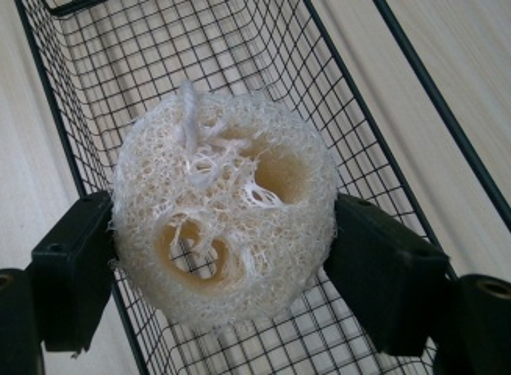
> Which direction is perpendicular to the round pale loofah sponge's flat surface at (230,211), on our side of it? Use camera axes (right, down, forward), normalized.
[0.26, -0.05, -0.96]
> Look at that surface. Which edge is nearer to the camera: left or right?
Left.
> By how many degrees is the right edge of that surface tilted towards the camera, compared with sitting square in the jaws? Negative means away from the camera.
-4
